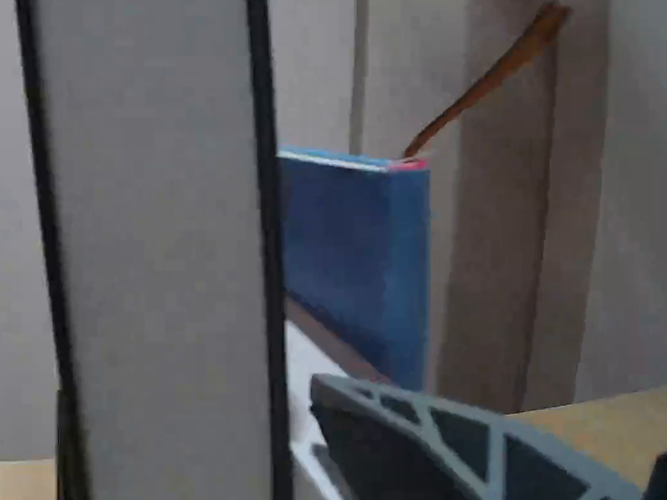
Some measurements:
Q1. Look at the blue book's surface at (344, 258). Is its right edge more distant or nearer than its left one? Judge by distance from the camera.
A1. nearer

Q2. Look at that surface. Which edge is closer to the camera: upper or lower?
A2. upper

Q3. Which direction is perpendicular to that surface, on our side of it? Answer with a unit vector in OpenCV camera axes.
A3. x=-0.78, y=0.14, z=-0.60

